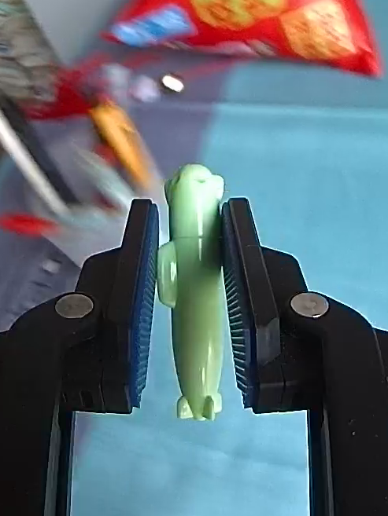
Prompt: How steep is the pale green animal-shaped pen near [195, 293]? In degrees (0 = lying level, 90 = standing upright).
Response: 32°

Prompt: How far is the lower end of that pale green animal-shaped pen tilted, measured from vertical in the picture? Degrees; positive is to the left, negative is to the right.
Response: -2

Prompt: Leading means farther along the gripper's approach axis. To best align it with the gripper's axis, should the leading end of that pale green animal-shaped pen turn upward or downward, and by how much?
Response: Turn it downward by 62°

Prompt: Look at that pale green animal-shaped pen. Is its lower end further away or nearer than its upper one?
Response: Further away

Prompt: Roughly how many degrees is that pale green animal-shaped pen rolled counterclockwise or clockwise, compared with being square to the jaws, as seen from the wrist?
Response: Counterclockwise by 2°

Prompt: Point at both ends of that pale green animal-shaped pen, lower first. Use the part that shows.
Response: [199, 420] and [192, 164]

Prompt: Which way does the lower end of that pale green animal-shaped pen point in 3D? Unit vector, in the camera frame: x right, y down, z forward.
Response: x=0.03, y=0.99, z=0.13

